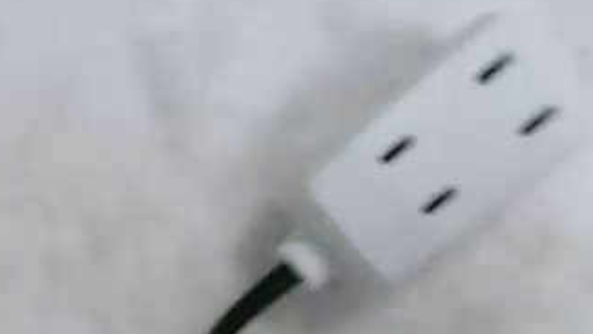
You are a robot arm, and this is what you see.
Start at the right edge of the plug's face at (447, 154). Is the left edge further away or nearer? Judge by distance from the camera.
Nearer
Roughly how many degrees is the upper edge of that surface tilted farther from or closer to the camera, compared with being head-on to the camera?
1° closer to the camera
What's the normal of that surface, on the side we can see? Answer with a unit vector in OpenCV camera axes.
(0.32, 0.01, -0.95)
